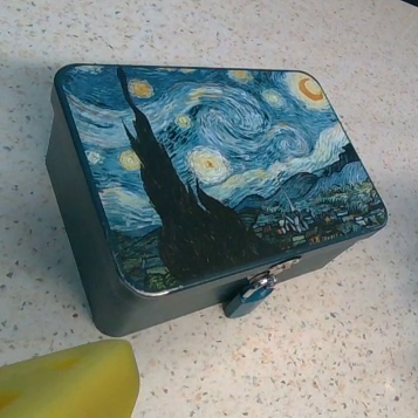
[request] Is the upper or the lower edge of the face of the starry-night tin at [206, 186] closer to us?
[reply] lower
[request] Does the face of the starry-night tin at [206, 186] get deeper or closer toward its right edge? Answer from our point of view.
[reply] deeper
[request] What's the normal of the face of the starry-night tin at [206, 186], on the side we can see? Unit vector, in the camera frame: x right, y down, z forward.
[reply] x=0.33, y=-0.46, z=-0.82
